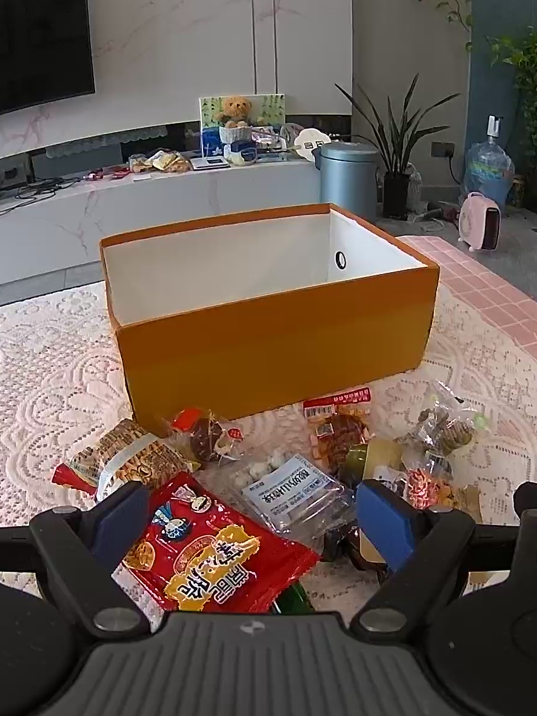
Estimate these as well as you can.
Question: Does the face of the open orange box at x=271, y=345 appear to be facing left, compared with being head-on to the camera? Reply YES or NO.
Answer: NO

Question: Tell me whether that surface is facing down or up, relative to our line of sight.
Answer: down

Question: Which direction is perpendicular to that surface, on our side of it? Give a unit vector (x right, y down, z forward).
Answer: [0.37, 0.54, -0.75]

